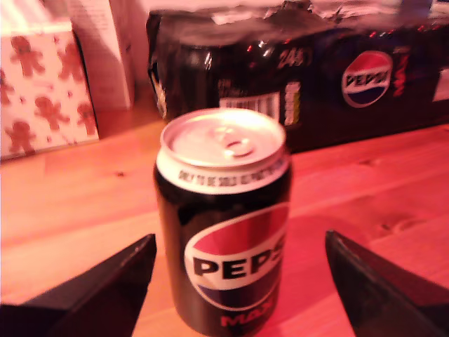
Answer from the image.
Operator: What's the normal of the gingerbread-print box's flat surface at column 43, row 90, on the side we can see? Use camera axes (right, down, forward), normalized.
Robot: x=0.41, y=0.49, z=-0.76
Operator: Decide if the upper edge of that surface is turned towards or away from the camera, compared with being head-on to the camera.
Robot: towards
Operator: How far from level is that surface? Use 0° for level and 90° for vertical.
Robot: 90 degrees
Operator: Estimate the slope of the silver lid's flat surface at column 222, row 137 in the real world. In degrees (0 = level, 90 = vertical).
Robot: 3 degrees
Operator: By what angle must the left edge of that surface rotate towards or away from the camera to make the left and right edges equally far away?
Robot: 0 degrees
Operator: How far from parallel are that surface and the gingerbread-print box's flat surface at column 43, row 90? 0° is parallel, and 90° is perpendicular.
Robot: 87 degrees
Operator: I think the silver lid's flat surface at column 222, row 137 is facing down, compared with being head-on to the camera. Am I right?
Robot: no
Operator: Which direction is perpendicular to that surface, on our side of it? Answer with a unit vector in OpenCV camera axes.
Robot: x=0.00, y=-0.80, z=-0.59
